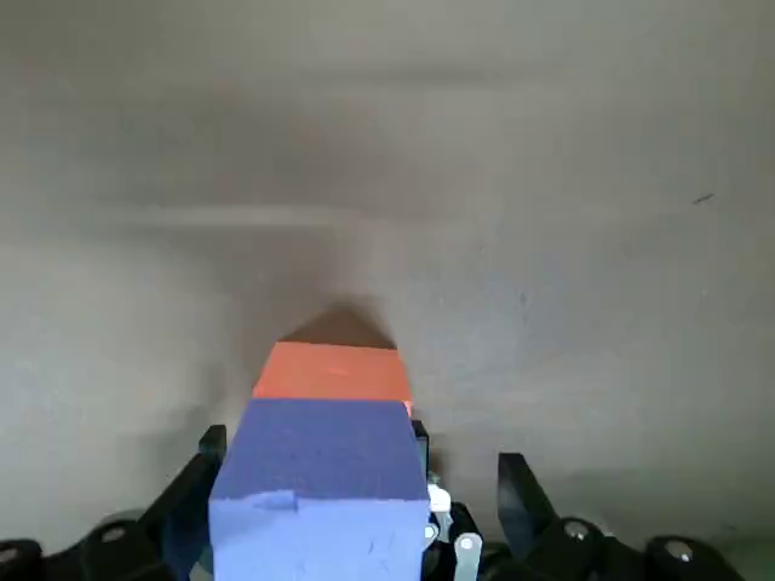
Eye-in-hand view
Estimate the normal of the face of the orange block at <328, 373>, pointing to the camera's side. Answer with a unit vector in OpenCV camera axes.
x=0.11, y=-0.98, z=-0.16
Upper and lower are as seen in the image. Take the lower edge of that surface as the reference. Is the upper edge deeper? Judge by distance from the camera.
Yep
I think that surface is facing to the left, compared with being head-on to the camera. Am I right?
Nope
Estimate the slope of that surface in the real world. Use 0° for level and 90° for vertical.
87 degrees
